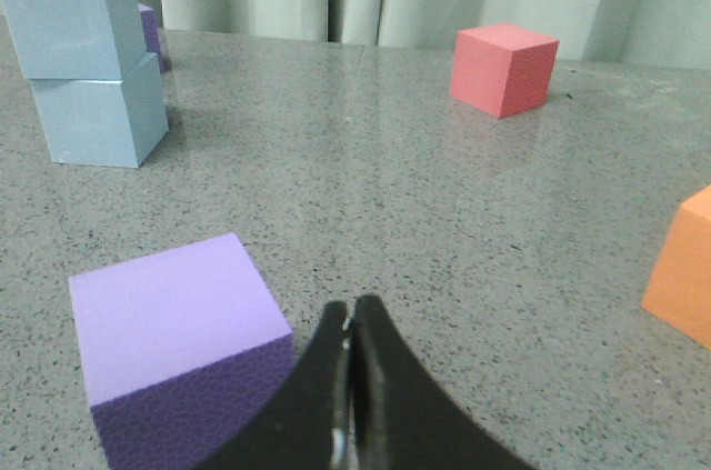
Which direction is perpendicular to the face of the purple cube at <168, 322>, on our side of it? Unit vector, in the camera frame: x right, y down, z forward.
(0.05, -0.80, -0.60)
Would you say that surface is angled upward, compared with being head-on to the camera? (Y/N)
Y
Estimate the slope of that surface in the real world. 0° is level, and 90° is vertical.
0°
